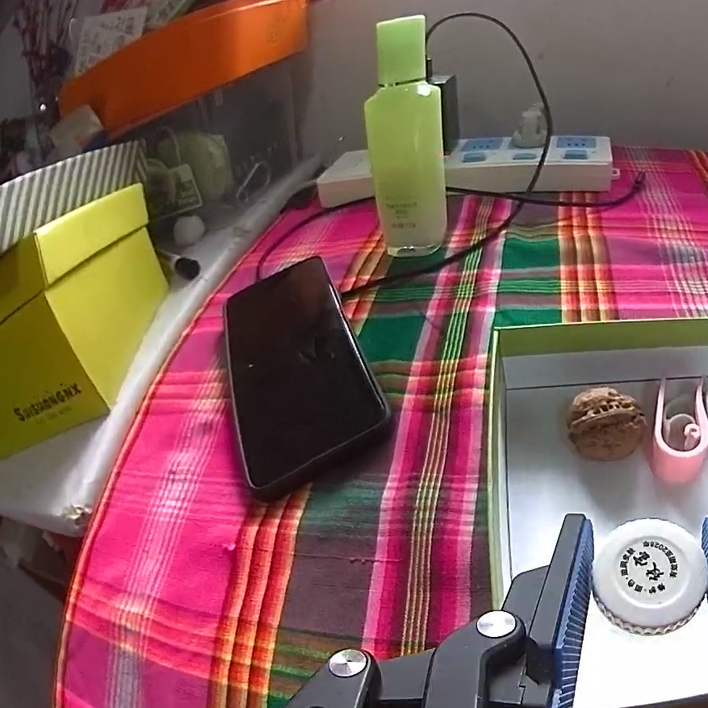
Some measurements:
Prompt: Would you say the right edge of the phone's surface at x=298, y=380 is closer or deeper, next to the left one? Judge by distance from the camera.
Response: closer

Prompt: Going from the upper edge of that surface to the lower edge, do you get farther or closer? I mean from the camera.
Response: closer

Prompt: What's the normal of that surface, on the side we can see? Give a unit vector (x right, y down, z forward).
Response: x=-0.29, y=-0.71, z=-0.65

